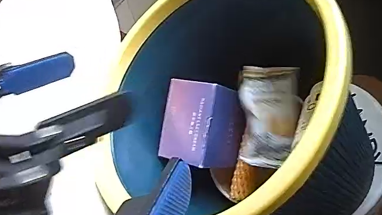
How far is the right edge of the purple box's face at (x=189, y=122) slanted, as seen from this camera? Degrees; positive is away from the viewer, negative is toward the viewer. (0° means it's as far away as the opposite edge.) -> -29
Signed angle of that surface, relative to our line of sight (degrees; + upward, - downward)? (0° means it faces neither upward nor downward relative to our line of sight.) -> 8
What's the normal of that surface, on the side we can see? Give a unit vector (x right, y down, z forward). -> (-0.47, -0.15, -0.87)
